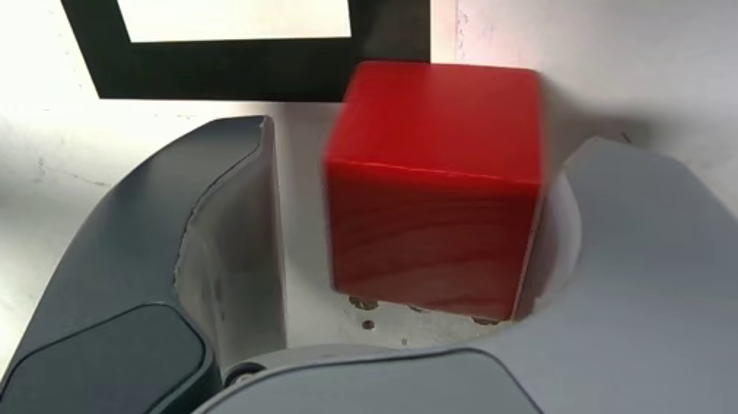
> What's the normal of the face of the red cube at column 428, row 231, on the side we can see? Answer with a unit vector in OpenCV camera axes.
(-0.23, 0.61, -0.75)
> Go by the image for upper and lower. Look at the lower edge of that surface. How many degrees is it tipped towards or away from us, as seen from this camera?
away from us by 41°
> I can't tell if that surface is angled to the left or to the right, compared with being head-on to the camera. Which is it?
to the left
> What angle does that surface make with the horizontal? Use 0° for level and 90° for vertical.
4°
